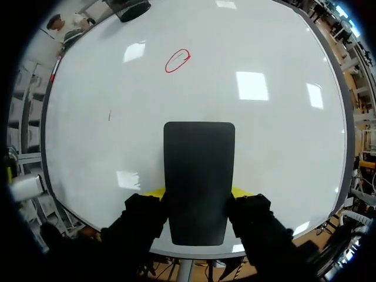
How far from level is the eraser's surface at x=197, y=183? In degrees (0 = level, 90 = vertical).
4°
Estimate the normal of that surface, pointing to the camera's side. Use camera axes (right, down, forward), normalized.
[-0.08, 0.02, -1.00]
